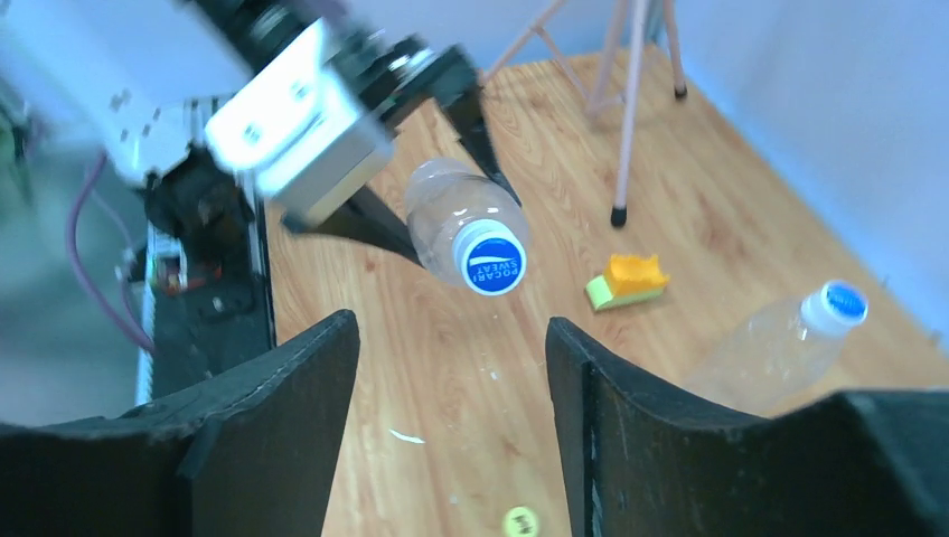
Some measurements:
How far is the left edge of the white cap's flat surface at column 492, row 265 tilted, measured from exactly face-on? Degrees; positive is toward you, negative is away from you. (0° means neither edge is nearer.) 13
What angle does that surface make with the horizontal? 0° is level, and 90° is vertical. 54°
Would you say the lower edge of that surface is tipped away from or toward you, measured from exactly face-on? away
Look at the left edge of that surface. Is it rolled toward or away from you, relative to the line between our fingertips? toward
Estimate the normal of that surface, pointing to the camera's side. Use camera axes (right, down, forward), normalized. [0.17, 0.33, -0.93]
